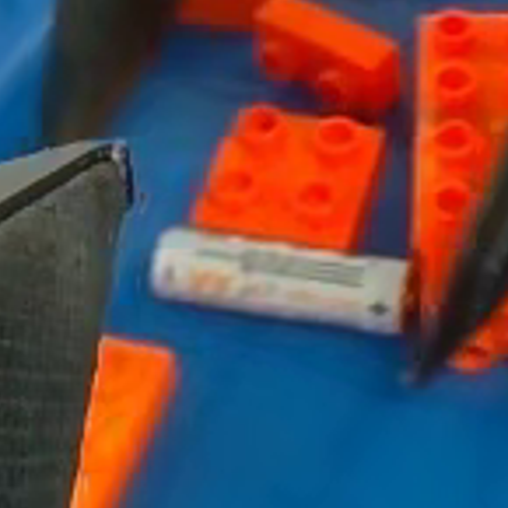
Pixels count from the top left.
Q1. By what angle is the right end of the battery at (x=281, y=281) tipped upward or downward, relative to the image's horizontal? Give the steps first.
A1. Ends: right (x=408, y=302); left (x=151, y=259)
Result: 9 degrees down

